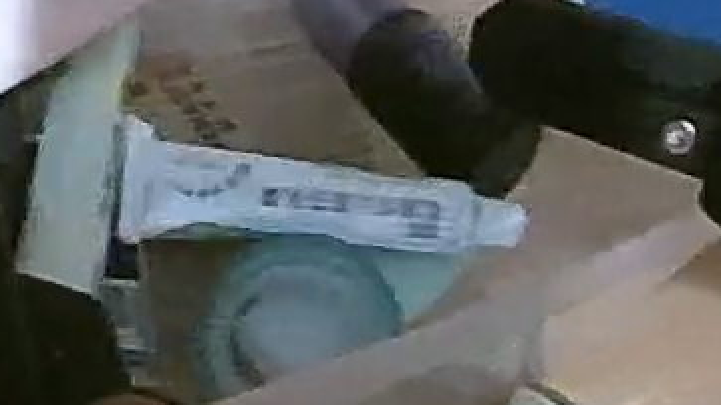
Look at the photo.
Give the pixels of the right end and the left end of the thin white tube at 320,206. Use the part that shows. 524,229 and 115,178
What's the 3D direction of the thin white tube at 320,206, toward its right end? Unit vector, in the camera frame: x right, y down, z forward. [0.95, 0.13, 0.29]
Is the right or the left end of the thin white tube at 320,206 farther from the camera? Right
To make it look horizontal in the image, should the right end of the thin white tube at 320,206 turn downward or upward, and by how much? Turn it up by 7 degrees
